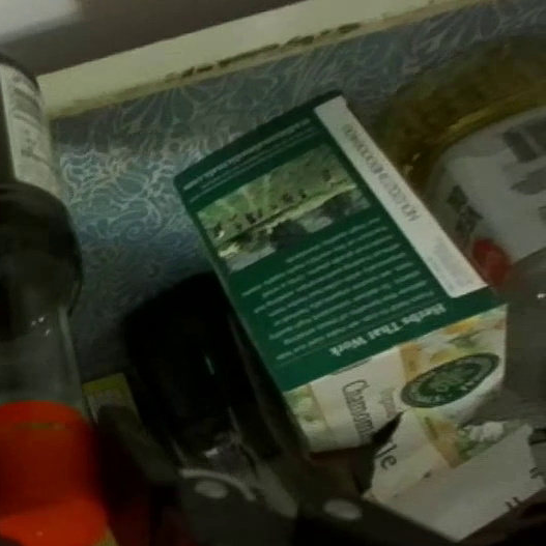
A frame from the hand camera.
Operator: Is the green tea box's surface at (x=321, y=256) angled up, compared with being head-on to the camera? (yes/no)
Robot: Yes
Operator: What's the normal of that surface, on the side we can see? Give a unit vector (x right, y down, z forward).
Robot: [-0.20, -0.48, -0.85]
